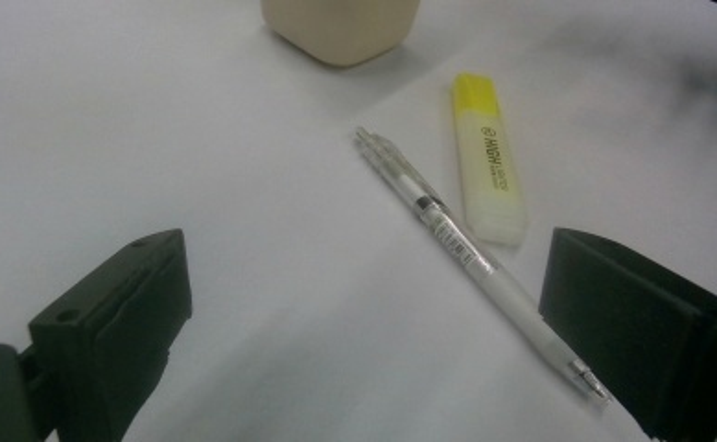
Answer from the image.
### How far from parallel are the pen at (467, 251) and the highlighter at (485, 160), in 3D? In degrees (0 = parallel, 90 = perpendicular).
38°

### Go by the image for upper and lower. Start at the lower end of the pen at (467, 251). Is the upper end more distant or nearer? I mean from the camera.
more distant

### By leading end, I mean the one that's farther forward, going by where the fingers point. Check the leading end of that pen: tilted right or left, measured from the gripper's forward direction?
left

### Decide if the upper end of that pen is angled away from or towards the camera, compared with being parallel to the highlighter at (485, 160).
towards

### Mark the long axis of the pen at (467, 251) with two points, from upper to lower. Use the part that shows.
(359, 129) and (603, 404)

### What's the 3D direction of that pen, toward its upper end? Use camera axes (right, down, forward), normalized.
(-0.54, -0.72, 0.43)

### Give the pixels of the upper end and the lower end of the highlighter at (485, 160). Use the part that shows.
(469, 71) and (500, 246)

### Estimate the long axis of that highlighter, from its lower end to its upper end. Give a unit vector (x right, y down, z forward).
(0.08, -0.77, 0.63)

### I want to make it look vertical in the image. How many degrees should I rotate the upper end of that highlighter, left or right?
turn it 10° right

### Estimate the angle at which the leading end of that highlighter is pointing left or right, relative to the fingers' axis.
9° right

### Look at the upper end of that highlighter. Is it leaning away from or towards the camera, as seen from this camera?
away

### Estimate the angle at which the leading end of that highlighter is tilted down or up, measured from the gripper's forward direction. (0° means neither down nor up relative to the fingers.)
34° up

